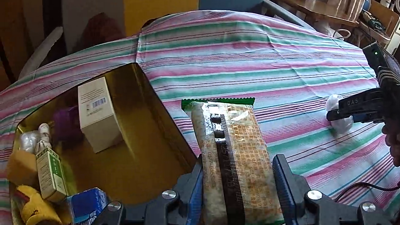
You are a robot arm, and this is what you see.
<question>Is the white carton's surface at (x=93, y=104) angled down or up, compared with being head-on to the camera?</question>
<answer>up</answer>
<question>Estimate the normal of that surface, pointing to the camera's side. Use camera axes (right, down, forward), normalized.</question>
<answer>(0.01, -0.70, -0.71)</answer>
